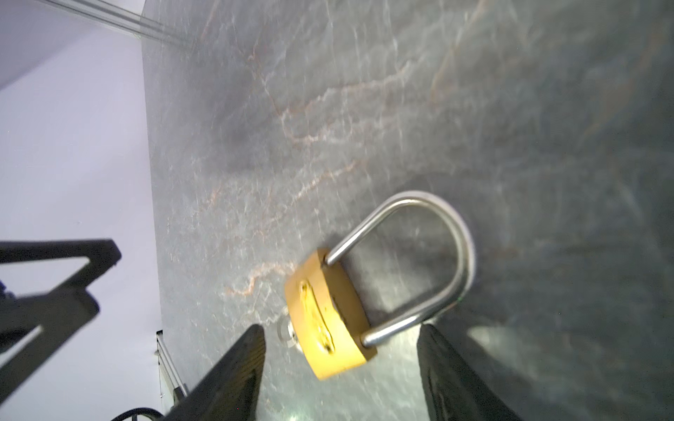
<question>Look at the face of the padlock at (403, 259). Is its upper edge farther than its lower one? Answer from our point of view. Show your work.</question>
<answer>Normal (right, down, forward): [-0.70, 0.09, -0.71]
Result: No</answer>
